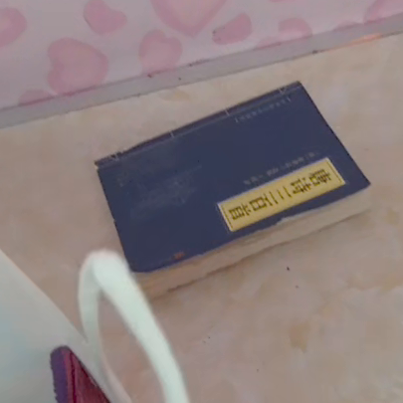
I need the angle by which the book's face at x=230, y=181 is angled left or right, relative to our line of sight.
Left by 11 degrees
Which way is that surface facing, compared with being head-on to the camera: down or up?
Up
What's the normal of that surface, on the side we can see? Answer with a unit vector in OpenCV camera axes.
x=-0.18, y=-0.64, z=-0.75
